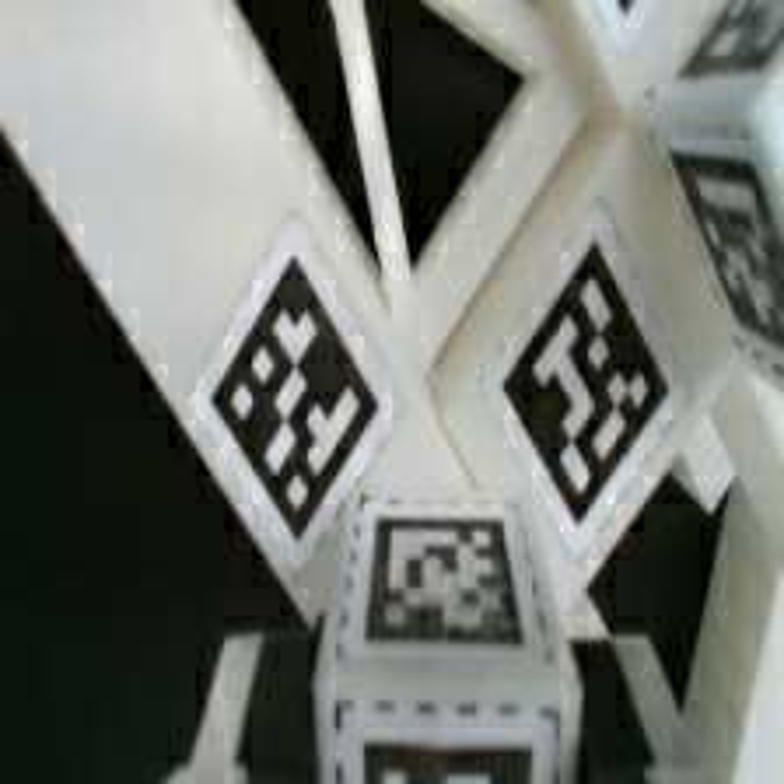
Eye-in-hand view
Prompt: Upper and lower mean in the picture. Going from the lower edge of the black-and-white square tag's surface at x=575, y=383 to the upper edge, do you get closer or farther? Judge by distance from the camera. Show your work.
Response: Normal (right, down, forward): [0.01, 0.26, -0.97]
Result: Closer.

